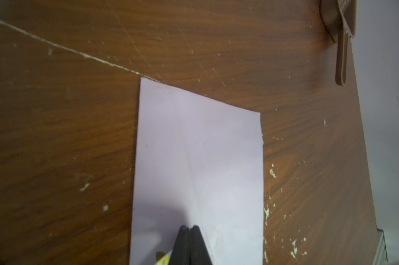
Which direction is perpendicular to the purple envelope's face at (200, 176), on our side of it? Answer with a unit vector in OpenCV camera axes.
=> x=0.57, y=-0.12, z=-0.81
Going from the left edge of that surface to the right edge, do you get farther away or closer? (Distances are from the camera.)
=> farther away
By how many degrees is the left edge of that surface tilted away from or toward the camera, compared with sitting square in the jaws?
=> 30 degrees toward the camera
